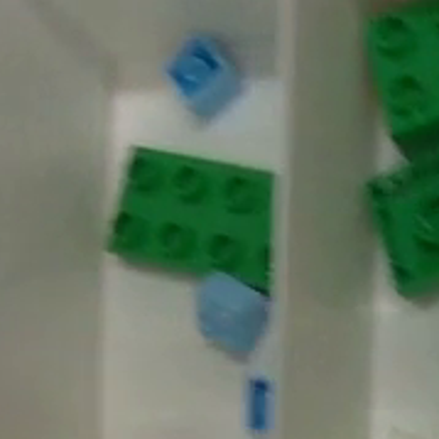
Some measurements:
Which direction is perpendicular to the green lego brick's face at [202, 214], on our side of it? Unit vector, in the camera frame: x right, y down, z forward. [-0.47, -0.25, -0.85]
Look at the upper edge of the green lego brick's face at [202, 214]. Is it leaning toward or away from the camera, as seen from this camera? away
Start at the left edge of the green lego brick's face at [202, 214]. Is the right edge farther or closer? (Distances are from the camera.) closer
